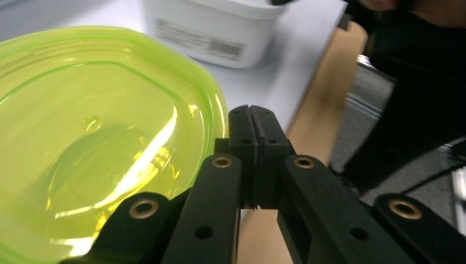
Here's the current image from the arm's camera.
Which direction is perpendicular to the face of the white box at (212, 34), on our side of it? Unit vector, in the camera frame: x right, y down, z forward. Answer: [-0.16, 0.85, -0.50]
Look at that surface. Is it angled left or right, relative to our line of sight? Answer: Left
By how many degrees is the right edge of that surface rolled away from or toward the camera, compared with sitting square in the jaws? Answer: 9 degrees toward the camera
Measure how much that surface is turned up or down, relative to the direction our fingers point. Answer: 42 degrees down
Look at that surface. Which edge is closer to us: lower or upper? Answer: The upper edge
